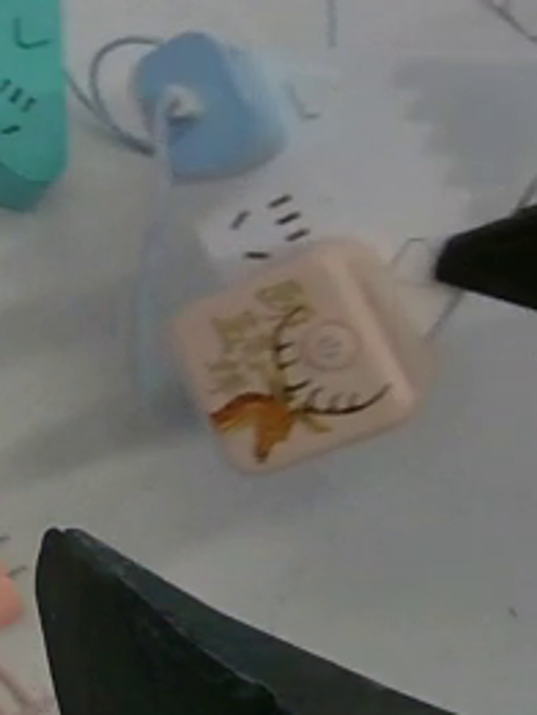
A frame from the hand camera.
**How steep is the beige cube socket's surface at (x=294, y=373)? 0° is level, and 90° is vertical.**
56 deg

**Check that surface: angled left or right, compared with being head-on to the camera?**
left

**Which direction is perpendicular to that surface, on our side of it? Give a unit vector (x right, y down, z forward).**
[-0.19, 0.09, -0.98]

